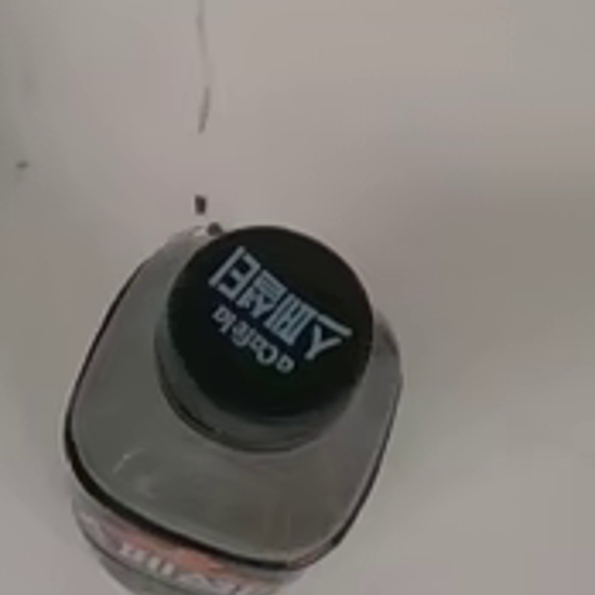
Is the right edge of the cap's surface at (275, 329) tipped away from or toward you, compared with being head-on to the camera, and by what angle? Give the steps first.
Normal (right, down, forward): x=0.17, y=-0.35, z=-0.92
Result: 10° away from me
